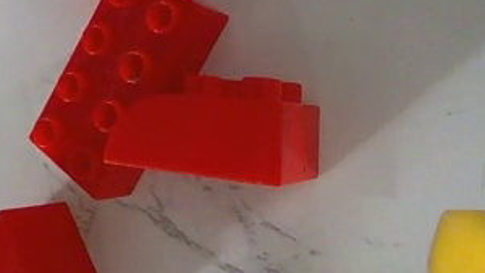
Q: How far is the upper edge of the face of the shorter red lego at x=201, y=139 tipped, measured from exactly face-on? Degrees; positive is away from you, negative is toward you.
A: -1
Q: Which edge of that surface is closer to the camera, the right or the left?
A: Right.
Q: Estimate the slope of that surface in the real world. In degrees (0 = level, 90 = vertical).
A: 1°.
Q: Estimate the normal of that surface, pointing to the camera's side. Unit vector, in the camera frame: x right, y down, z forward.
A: x=-0.36, y=0.01, z=-0.93
